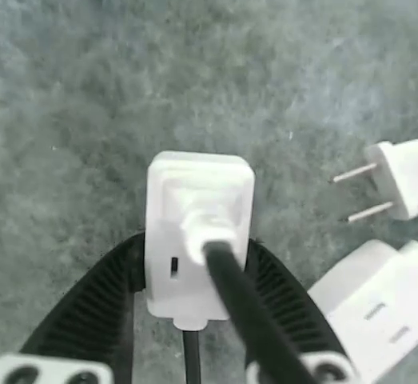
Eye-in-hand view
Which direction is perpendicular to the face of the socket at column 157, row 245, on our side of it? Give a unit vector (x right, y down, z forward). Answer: (-0.01, 0.35, -0.94)
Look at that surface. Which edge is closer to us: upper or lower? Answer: The upper edge.
